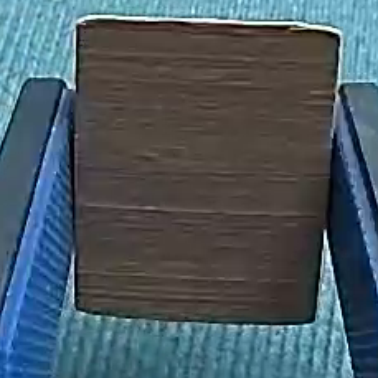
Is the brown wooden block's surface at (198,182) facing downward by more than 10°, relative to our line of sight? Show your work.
Normal (right, down, forward): [-0.03, 0.43, -0.90]
Result: Yes
